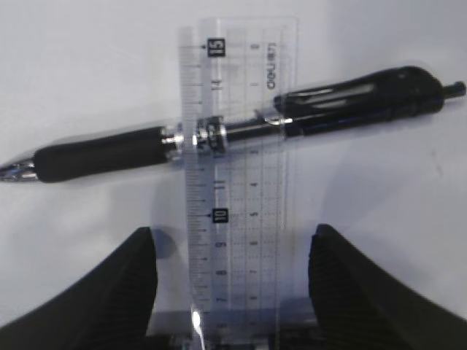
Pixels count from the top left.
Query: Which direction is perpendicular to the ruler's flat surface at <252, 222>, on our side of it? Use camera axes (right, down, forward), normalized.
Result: [0.13, 0.23, -0.96]
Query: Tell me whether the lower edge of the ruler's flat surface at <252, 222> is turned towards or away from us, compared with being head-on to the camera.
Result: away
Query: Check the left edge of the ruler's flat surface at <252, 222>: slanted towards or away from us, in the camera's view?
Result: towards
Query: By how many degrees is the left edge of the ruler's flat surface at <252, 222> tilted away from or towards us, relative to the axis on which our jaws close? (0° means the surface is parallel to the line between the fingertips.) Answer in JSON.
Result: {"direction": "towards", "degrees": 6}
